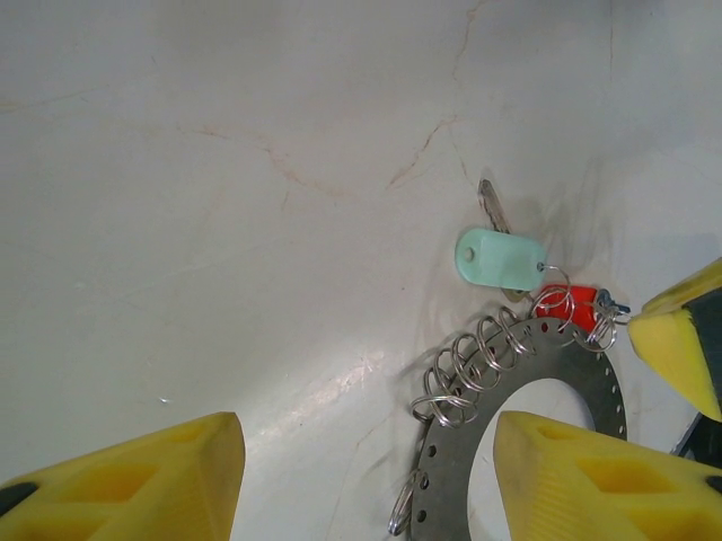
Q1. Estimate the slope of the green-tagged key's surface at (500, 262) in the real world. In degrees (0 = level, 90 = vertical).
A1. 4 degrees.

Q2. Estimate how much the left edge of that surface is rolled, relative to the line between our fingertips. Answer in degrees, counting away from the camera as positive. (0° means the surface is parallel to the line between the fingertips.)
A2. -29

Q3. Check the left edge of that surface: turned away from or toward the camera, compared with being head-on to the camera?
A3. Toward the camera.

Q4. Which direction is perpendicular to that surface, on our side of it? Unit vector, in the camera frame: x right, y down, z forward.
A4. (0.47, 0.01, -0.88)

